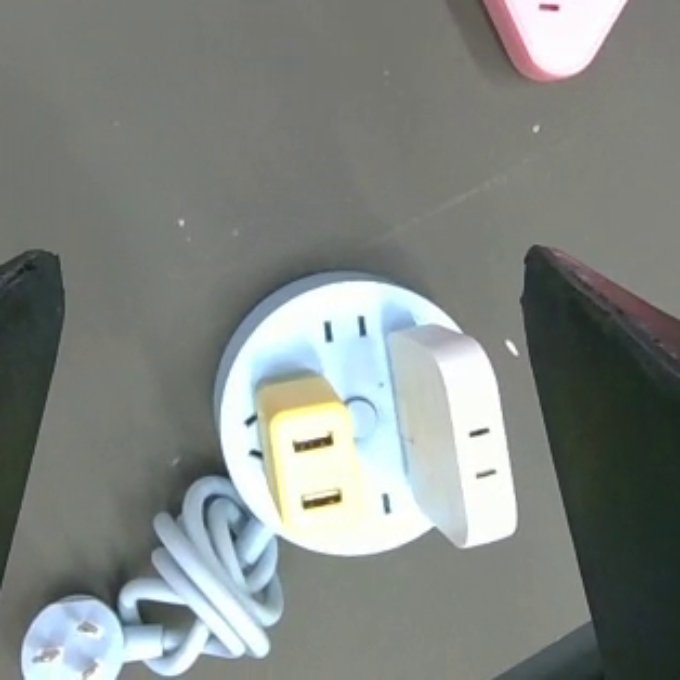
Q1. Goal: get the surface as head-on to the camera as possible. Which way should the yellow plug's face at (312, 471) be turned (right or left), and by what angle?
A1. turn it left by 10 deg

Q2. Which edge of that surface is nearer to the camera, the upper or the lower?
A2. upper

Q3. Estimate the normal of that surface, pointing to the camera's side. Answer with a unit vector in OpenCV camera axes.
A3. (0.20, 0.19, -0.96)

